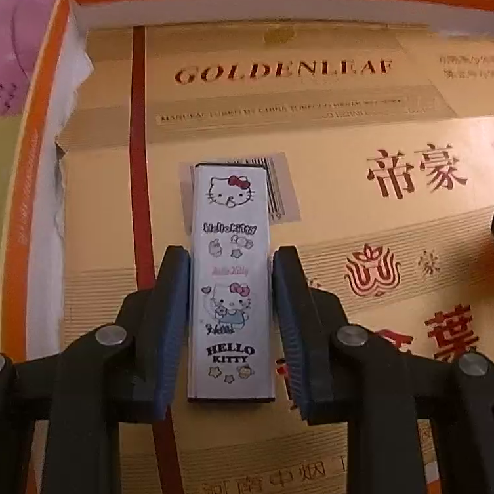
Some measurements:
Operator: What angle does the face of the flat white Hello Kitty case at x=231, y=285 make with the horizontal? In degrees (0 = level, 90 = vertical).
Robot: 6 degrees.
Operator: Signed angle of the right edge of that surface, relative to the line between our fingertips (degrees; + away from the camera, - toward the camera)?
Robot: -1
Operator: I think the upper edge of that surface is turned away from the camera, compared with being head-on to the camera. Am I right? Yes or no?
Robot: Yes.
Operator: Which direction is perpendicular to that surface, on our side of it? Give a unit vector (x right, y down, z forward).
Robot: [0.02, -0.33, -0.94]
